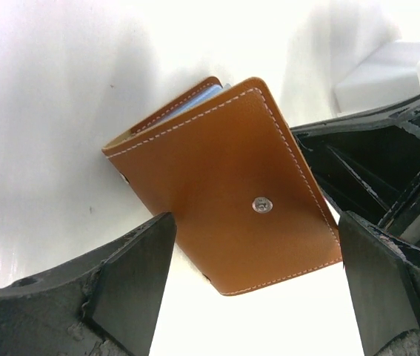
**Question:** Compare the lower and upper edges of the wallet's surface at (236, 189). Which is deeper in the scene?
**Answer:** lower

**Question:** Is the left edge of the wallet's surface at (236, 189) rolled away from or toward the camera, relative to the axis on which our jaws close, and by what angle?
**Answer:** 1° away

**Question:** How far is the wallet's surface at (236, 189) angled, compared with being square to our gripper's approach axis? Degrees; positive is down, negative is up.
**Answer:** -24

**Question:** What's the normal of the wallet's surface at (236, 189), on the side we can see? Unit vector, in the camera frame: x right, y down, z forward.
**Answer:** (-0.15, 0.45, -0.88)

